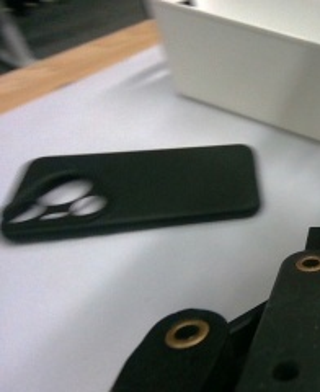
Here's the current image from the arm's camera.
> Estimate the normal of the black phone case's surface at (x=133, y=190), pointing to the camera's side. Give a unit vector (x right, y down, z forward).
(-0.21, -0.68, -0.70)
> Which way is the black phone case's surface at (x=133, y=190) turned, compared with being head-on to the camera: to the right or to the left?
To the left.
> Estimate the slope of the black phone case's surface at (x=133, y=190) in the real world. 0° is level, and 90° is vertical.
1°.
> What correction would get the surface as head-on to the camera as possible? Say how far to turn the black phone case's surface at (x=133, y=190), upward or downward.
Turn it downward by 46°.
